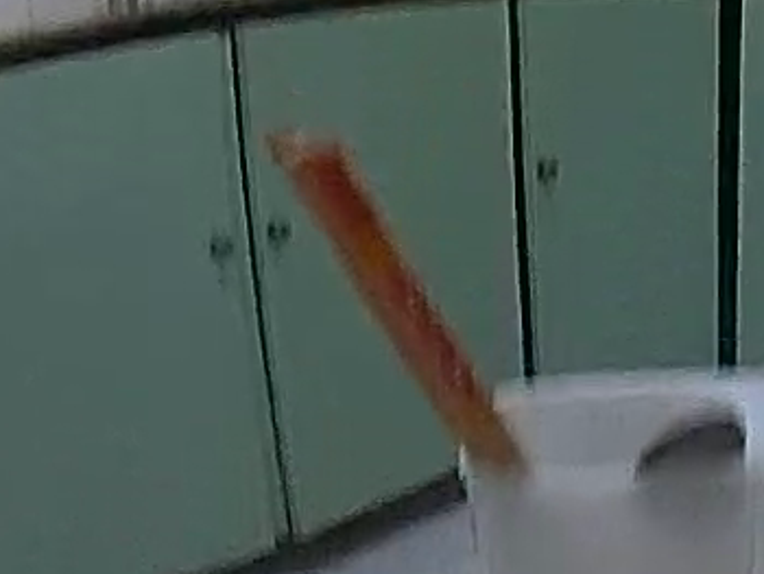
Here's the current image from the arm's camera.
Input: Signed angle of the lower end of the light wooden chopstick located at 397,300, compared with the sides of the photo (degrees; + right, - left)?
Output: 32
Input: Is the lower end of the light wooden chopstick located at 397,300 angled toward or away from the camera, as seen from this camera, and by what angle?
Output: 31 degrees away
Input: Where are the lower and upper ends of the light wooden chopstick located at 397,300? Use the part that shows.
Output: 509,478 and 288,123
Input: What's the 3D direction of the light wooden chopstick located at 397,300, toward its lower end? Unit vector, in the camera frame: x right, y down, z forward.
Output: (0.47, 0.74, 0.49)
